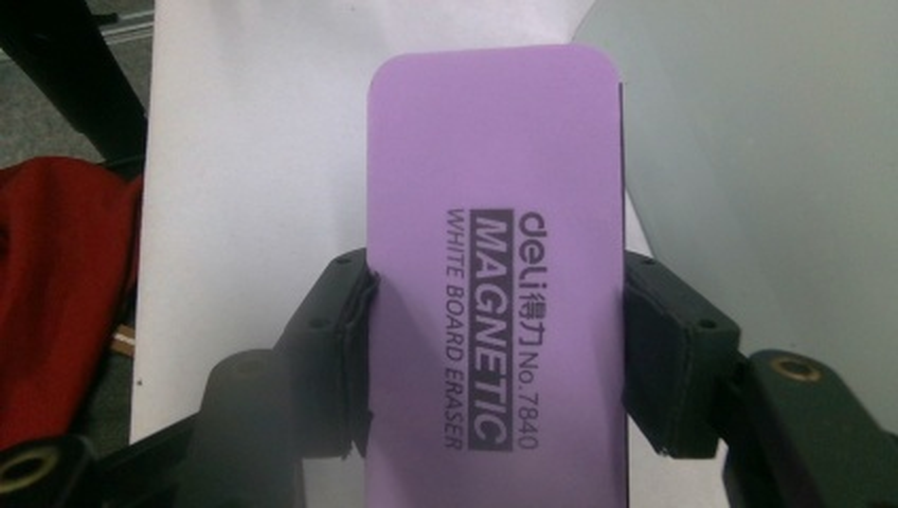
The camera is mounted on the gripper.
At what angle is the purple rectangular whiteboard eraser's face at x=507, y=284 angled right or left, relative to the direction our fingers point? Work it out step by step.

Normal (right, down, forward): [-0.15, -0.05, -0.99]
Fingers: [-0.01, -0.30, 0.96]
Result: 10° left

